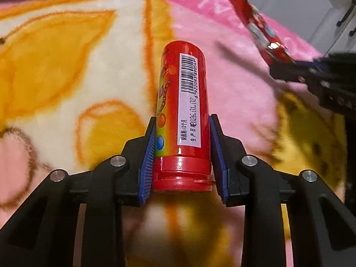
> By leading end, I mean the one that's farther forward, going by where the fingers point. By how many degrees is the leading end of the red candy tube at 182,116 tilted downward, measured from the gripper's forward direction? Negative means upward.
-39
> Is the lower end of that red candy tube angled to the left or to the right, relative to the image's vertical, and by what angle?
1° left
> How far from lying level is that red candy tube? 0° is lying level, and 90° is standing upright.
6°
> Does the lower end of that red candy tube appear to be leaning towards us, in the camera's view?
yep
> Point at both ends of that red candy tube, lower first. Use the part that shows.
180,191 and 183,41
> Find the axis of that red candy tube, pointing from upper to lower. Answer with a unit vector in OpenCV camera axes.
[-0.03, 0.94, -0.34]
